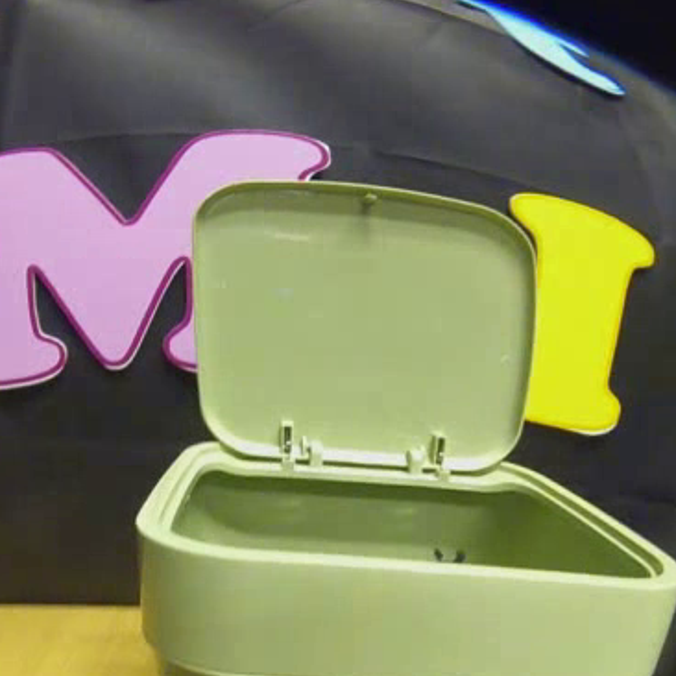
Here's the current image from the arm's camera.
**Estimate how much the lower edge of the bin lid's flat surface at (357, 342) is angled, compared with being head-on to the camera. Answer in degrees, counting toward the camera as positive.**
0

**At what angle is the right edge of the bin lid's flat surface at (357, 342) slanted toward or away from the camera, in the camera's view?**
9 degrees away

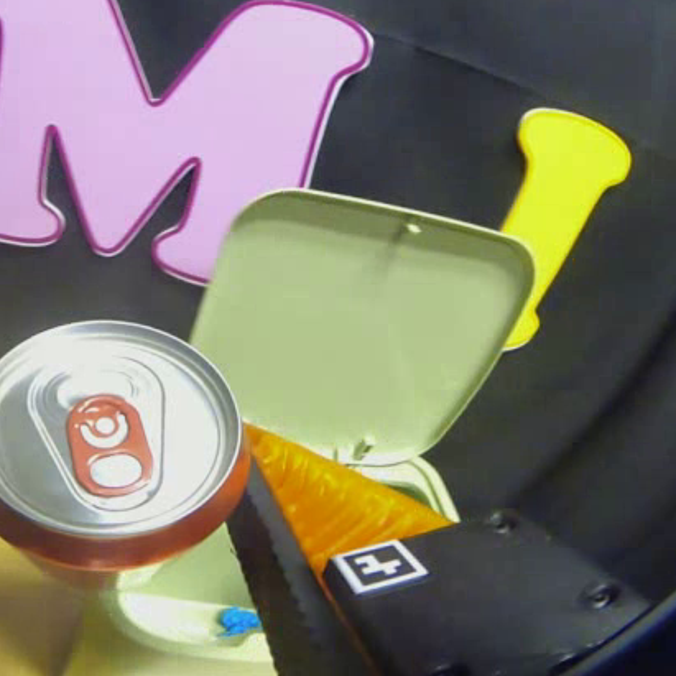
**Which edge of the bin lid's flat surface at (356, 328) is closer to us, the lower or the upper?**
upper

